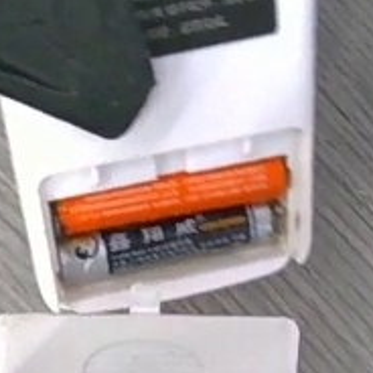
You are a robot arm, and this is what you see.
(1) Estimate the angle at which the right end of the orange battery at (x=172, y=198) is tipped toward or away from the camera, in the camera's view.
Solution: 12 degrees away
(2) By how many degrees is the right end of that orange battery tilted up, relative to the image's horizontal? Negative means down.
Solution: 11
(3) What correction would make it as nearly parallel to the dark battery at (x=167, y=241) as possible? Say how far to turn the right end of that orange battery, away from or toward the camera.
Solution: turn it 3 degrees toward the camera
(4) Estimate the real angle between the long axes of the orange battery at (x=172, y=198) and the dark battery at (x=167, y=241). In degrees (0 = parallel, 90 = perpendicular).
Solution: 3 degrees
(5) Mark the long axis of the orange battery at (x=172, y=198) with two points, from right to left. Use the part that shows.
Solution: (x=287, y=176) and (x=58, y=219)
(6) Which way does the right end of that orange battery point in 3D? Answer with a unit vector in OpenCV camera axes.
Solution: (0.96, -0.18, 0.22)
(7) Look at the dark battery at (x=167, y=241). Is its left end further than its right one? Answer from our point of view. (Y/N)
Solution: N
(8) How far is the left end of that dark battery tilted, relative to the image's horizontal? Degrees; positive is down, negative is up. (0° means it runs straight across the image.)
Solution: 12
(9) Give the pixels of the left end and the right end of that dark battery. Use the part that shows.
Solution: (x=58, y=265) and (x=276, y=218)
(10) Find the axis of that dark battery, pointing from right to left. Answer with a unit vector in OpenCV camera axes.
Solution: (-0.97, 0.20, -0.17)
